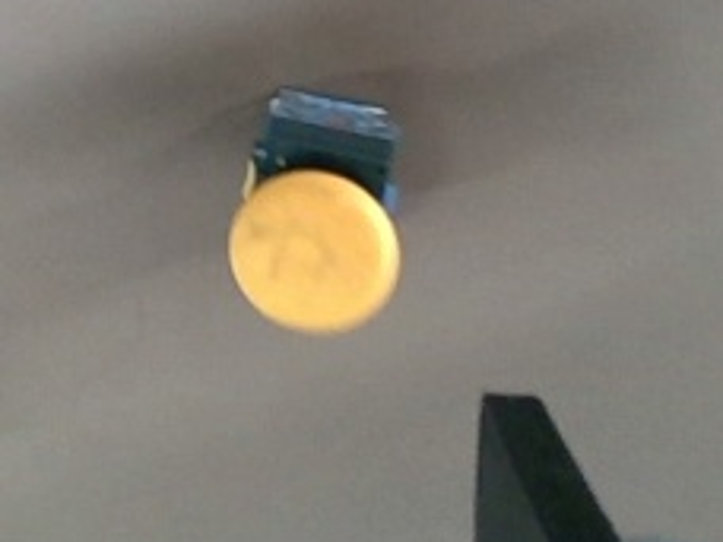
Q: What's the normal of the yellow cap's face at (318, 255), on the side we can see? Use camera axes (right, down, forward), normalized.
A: x=-0.01, y=0.38, z=-0.92
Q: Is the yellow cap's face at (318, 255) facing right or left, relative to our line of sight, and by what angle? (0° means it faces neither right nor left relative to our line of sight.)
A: 2° left
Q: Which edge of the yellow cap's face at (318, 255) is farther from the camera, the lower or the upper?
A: lower
